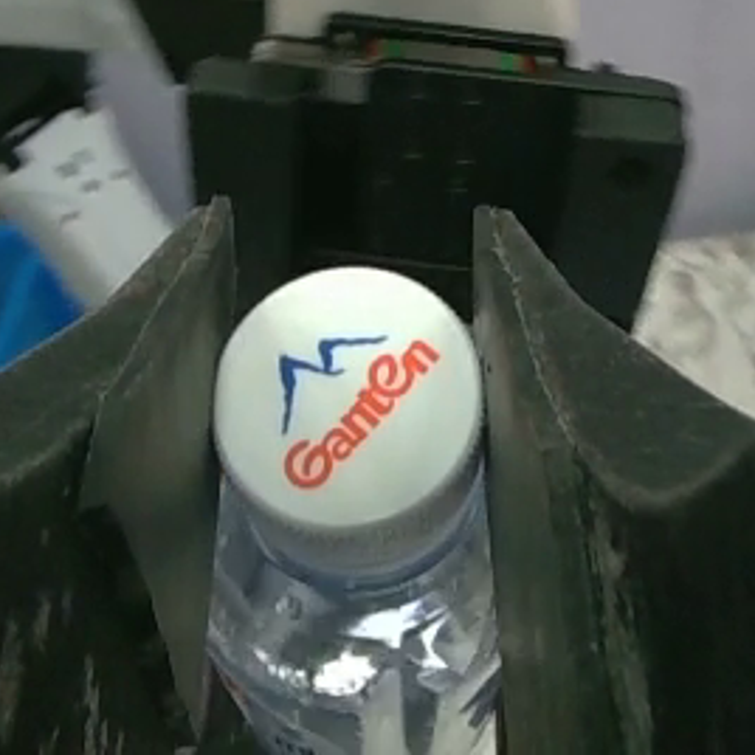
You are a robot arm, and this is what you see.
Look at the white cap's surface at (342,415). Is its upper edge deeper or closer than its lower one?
deeper
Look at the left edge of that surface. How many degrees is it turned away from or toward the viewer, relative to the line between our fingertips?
toward by 1°
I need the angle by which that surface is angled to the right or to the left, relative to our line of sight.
left by 3°
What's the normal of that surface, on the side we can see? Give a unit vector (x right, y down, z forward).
[-0.02, -0.33, -0.94]
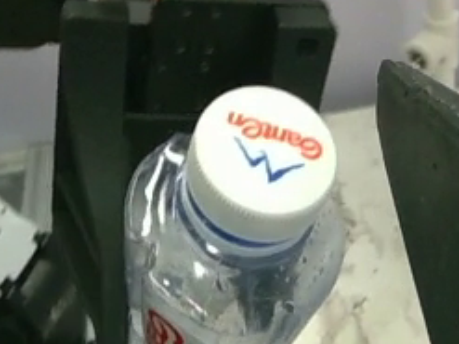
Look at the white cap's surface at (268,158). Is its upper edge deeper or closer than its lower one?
deeper
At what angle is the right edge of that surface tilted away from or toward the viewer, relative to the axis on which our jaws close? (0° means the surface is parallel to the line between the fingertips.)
away by 7°
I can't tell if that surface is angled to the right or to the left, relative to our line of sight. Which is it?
right
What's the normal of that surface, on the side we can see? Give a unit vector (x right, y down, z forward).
[0.15, -0.50, -0.85]
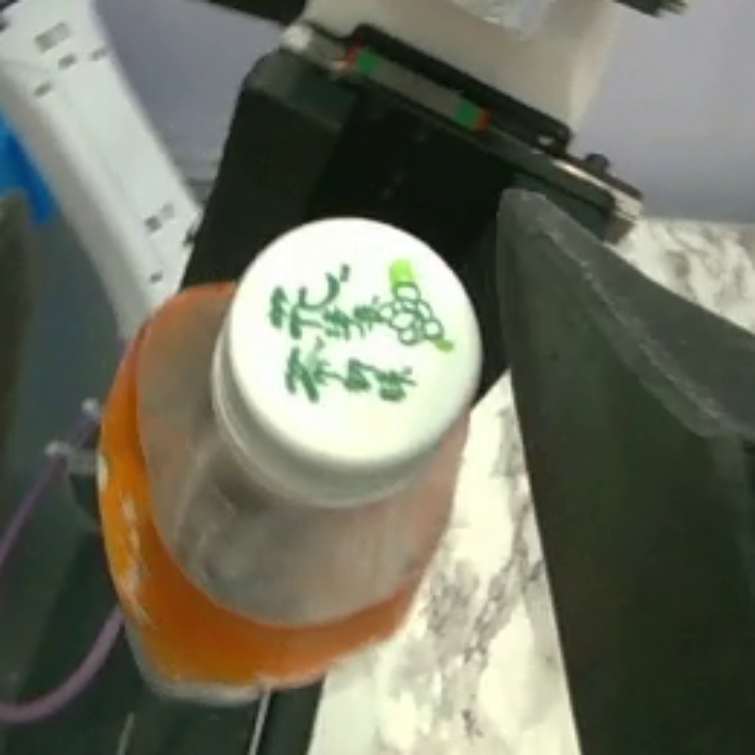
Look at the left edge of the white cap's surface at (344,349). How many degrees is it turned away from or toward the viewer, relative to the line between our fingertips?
toward by 7°
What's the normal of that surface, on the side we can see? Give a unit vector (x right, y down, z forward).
[0.16, -0.33, -0.93]
